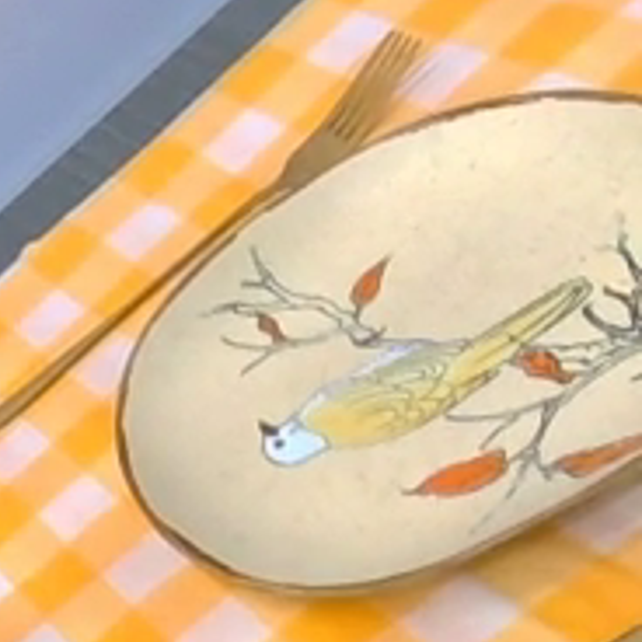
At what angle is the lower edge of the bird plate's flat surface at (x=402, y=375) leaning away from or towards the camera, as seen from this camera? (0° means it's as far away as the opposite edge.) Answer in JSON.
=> {"direction": "towards", "degrees": 39}
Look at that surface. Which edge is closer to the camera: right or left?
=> the right edge
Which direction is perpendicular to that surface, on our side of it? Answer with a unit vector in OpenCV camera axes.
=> [-0.32, -0.62, -0.71]
